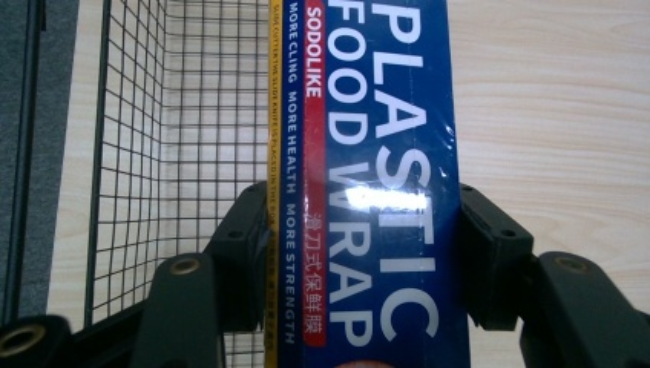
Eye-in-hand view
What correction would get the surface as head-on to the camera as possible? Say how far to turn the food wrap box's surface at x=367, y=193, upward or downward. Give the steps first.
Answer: Normal (right, down, forward): [0.15, -0.19, -0.97]
Result: turn it downward by 9°
